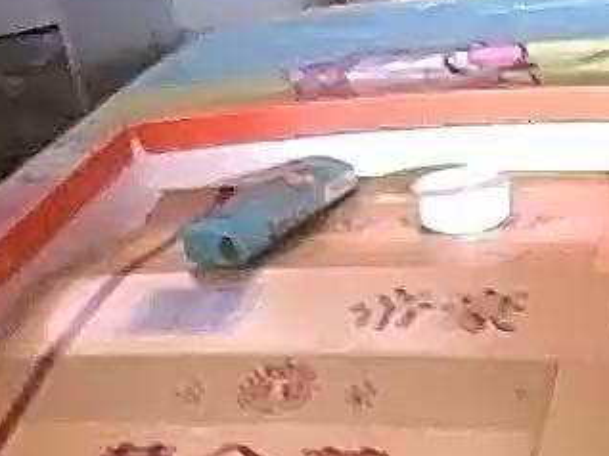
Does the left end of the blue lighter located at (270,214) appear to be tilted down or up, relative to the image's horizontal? down
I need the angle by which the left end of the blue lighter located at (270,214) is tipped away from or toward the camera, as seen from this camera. toward by 50 degrees
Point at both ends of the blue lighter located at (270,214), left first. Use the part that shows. (187,263) and (354,166)
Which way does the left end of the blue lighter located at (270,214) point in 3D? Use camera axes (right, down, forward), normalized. (-0.54, 0.34, -0.77)
